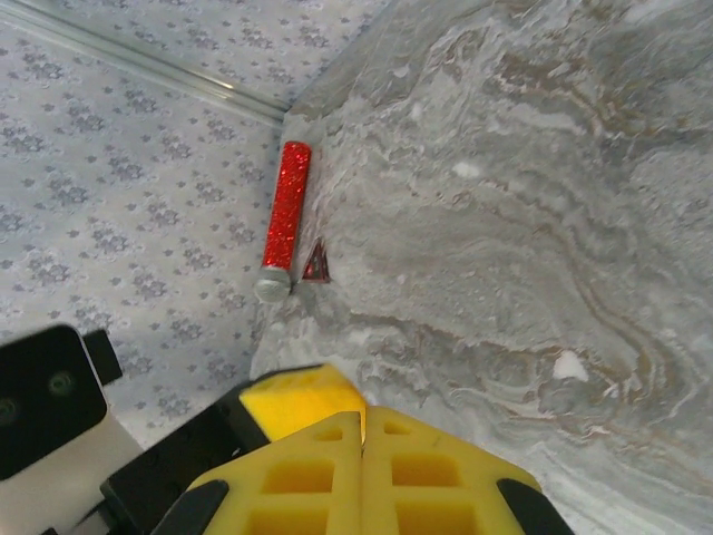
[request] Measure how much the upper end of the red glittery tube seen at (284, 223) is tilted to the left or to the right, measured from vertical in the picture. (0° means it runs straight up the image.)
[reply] 11° to the right
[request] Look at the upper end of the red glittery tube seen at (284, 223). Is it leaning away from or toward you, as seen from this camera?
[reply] away from me
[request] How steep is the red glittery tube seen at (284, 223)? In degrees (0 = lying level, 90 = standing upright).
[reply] 3°
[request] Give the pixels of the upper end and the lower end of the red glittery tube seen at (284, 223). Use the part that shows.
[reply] (299, 142) and (269, 302)
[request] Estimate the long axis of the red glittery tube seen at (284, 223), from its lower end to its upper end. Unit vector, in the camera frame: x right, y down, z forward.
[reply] (0.14, -0.96, 0.22)
